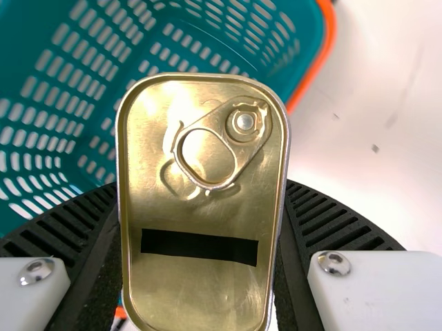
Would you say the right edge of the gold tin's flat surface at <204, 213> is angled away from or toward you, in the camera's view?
toward
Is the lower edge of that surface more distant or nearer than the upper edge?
more distant
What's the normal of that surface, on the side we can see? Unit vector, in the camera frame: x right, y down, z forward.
x=-0.08, y=0.14, z=-0.99
